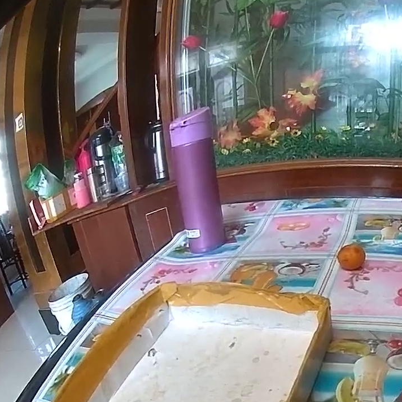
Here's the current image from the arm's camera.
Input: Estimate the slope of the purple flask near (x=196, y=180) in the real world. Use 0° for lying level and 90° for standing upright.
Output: 89°
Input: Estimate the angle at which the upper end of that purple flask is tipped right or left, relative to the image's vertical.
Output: Left by 7°
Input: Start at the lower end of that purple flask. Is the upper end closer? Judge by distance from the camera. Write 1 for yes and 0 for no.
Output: 1
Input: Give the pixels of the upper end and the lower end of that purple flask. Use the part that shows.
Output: (x=191, y=110) and (x=208, y=251)
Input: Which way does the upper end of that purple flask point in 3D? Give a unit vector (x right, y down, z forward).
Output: (-0.19, -0.96, -0.20)
